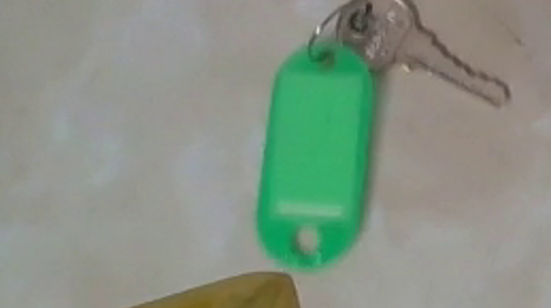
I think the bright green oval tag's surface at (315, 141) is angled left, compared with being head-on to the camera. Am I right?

yes

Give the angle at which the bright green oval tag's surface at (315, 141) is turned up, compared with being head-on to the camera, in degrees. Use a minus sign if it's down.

2

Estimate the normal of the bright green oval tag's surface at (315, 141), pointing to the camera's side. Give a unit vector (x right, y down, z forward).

(-0.33, -0.02, -0.94)

